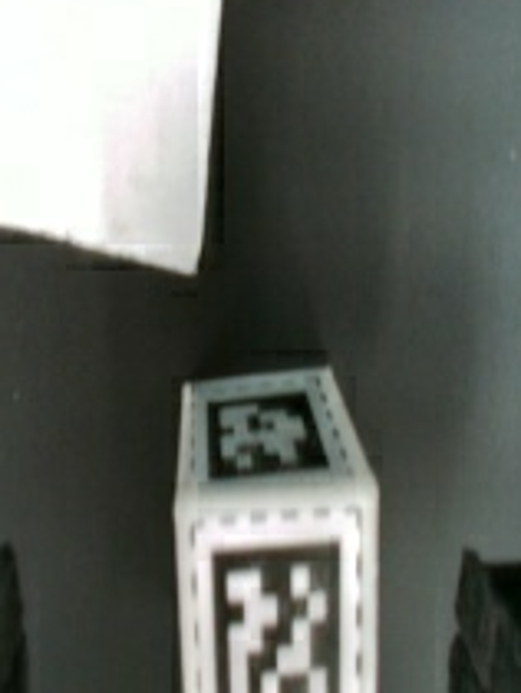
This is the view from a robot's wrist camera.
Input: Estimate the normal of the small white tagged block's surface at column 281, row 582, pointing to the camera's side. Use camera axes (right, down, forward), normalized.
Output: x=0.10, y=0.28, z=-0.95
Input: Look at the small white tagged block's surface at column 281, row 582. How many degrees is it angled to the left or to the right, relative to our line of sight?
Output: 8 degrees to the right.
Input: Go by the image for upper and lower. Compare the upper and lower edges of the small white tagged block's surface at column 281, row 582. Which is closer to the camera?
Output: The upper edge.
